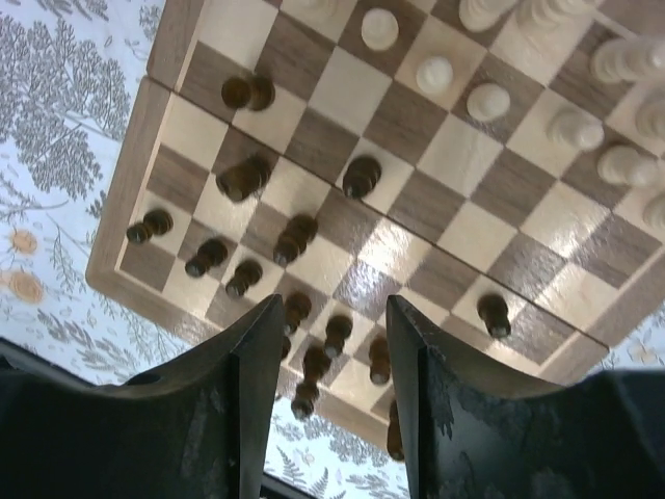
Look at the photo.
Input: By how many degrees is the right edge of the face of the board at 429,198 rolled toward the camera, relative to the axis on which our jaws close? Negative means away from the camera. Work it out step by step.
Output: Normal (right, down, forward): x=-0.17, y=0.36, z=-0.92
Line between the fingertips: x=1.00, y=-0.01, z=-0.01
Result: 9
